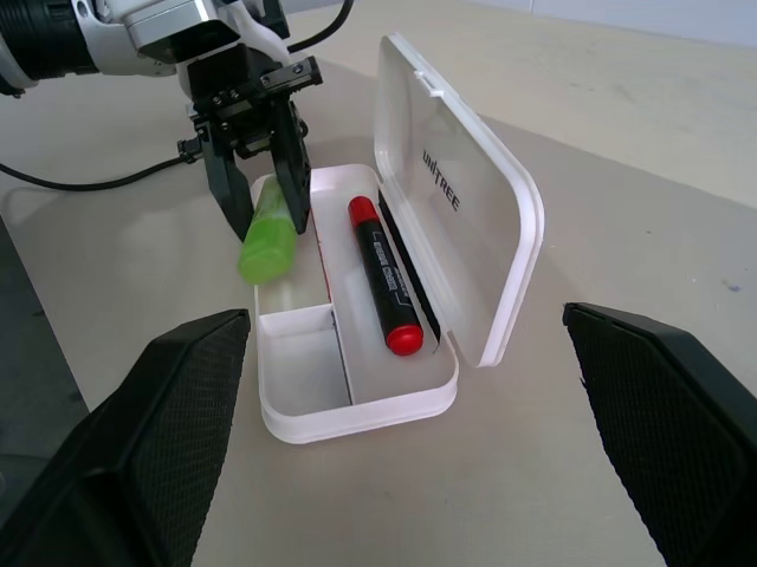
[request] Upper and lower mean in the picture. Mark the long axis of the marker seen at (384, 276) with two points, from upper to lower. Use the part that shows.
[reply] (357, 197) and (409, 354)
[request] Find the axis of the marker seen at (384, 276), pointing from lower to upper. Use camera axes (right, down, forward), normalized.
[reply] x=-0.21, y=-0.68, z=0.70
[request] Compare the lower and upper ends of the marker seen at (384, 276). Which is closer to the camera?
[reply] lower
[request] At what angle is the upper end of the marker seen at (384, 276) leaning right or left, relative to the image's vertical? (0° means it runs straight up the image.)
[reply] 18° left
